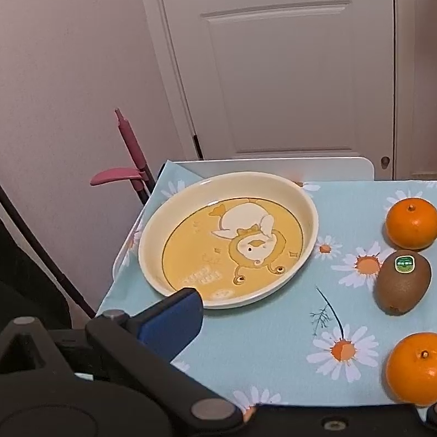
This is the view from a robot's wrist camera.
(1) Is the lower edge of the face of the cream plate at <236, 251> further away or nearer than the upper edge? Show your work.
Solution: Normal (right, down, forward): x=-0.24, y=-0.72, z=-0.65
Result: nearer
